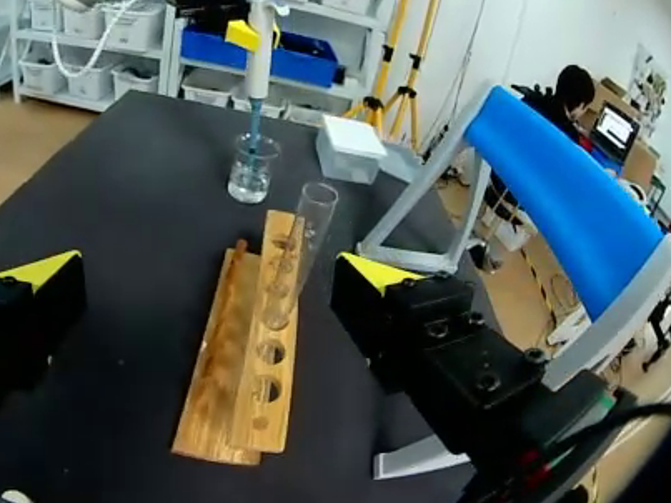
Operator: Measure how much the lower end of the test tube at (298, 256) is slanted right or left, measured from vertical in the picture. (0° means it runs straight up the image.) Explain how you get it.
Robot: Ends: lower (268, 328); upper (323, 183)
Result: left by 21°
